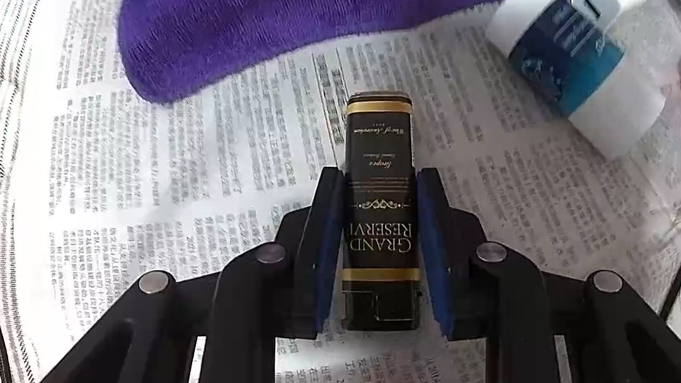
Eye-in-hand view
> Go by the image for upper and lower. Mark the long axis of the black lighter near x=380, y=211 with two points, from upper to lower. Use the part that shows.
x=378, y=91 and x=383, y=330
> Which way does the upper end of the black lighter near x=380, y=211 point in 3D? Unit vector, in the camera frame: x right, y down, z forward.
x=0.01, y=-0.98, z=0.21
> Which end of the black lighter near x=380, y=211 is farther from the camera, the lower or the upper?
the upper end
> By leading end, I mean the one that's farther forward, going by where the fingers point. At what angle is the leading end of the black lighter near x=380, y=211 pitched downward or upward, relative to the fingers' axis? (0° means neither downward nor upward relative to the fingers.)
46 deg upward
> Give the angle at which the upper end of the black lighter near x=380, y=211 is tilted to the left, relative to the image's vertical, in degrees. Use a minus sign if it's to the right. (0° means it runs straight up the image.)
1
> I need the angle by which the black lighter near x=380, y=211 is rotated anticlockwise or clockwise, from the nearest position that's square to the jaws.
2 deg anticlockwise
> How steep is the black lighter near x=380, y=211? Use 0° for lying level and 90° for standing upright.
0 deg
